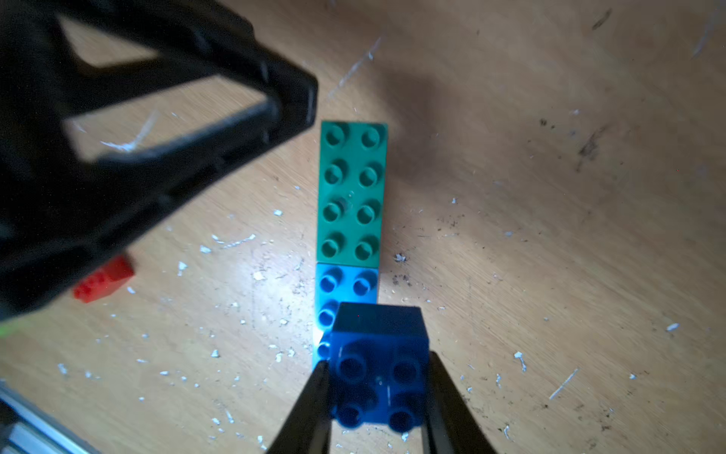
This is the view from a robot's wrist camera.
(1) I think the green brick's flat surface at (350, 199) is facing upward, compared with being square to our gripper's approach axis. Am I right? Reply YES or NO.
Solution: YES
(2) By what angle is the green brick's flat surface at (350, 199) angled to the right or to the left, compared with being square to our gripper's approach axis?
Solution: to the left by 3°
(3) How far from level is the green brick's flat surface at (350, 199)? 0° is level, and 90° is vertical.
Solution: 4°
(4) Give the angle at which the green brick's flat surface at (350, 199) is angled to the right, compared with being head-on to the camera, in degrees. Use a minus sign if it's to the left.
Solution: -6
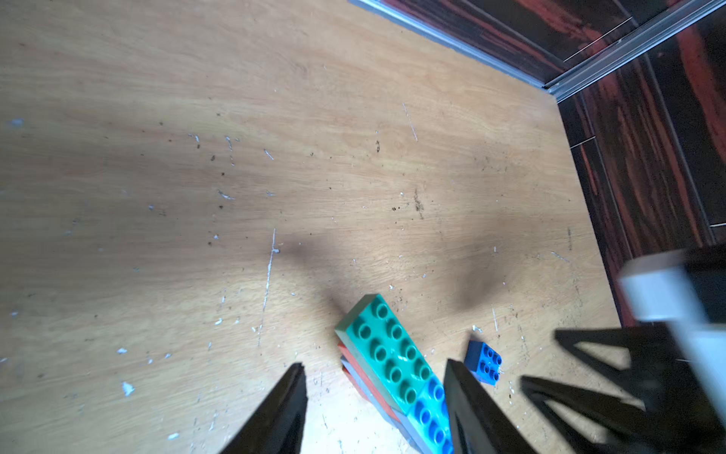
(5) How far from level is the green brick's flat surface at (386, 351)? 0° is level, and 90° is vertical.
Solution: 7°
